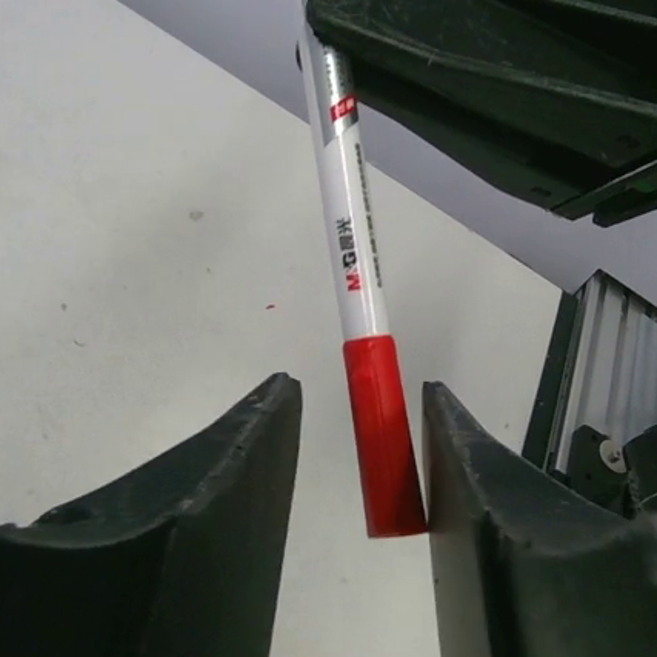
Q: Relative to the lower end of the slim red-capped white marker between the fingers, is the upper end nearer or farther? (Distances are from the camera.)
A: farther
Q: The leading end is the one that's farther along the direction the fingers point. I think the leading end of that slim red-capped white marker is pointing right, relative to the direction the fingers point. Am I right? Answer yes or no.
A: no
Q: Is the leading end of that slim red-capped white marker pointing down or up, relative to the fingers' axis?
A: up
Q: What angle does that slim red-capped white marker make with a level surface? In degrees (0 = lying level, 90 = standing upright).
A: 22 degrees
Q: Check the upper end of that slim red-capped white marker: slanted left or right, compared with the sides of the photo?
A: left
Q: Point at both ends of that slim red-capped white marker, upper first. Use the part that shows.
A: (x=318, y=17) and (x=396, y=536)
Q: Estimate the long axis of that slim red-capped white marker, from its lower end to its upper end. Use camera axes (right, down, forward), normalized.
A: x=-0.14, y=-0.98, z=0.13
